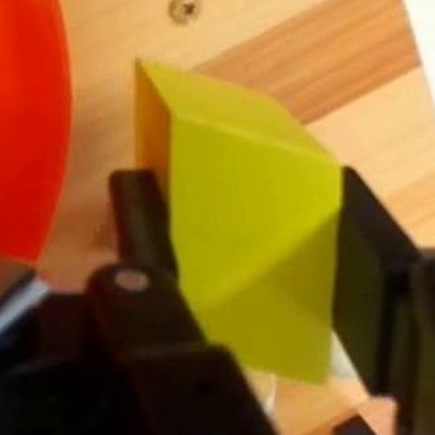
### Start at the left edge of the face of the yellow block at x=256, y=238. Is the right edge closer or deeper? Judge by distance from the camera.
Deeper

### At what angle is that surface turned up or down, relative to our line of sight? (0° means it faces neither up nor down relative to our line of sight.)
Down by 9 deg

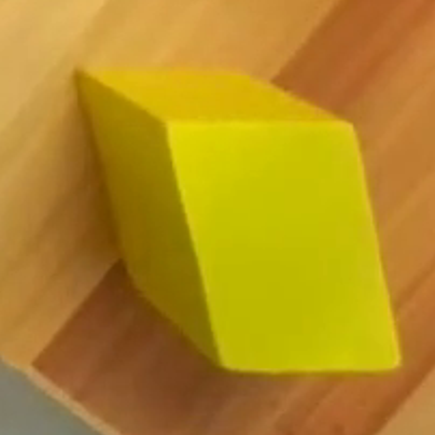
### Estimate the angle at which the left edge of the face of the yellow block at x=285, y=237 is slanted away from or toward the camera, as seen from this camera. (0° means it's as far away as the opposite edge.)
Toward the camera by 24 deg

